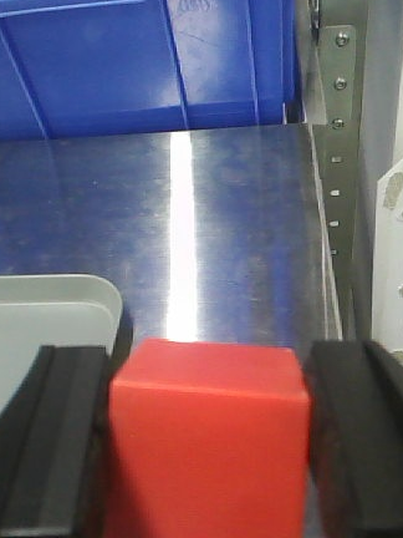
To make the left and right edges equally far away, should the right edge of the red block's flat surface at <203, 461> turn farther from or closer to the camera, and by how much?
turn it 1 degree farther from the camera

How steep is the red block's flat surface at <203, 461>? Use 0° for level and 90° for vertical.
59 degrees

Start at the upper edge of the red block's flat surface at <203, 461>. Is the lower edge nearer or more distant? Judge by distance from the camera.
more distant

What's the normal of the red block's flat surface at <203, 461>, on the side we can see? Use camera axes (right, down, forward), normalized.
[-0.02, 0.21, -0.98]

